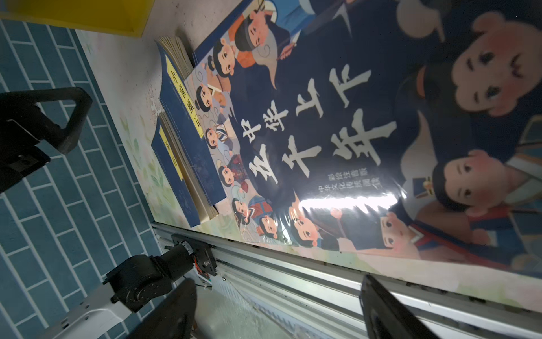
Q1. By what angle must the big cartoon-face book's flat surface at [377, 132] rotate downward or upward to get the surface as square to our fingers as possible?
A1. Turn it 3° down

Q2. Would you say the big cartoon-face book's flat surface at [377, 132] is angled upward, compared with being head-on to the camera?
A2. No

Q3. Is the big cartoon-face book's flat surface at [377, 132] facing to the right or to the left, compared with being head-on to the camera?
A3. Left

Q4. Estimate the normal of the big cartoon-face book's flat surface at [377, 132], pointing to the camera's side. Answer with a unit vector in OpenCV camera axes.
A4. (-0.62, 0.29, -0.73)

